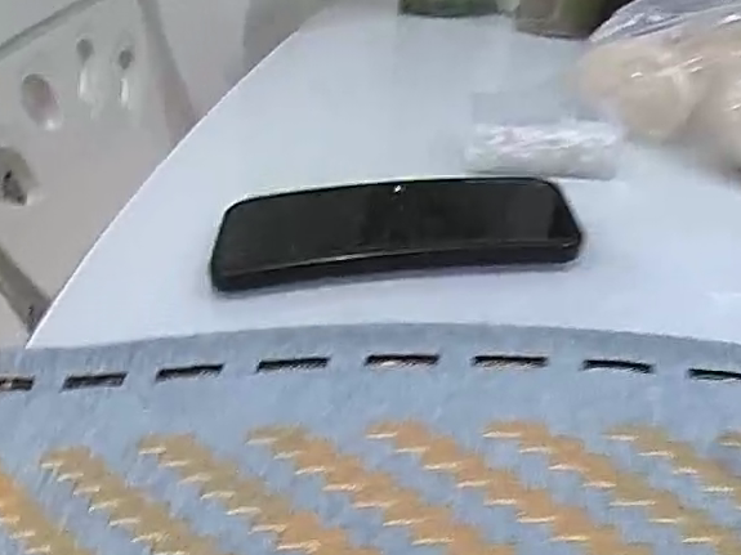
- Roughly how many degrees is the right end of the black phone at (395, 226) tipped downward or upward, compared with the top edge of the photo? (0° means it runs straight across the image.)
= up by 5 deg
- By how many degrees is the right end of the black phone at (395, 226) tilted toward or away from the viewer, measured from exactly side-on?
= away by 6 deg
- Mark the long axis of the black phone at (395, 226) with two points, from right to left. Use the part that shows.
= (583, 218) and (210, 254)
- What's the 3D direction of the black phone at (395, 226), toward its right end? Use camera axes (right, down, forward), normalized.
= [1.00, -0.06, 0.06]
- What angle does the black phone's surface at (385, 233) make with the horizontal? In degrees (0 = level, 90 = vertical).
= 2 deg
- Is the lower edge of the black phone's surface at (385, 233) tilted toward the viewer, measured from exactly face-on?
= yes
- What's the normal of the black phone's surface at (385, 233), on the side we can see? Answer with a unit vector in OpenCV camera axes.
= [-0.02, -0.84, -0.54]
